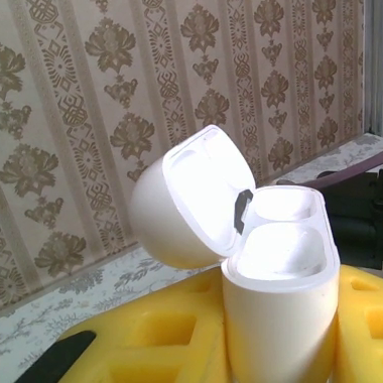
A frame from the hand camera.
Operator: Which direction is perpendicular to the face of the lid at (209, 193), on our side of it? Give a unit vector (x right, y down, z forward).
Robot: x=0.79, y=-0.50, z=-0.35
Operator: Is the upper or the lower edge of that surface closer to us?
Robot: lower
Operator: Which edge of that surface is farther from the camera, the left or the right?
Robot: right
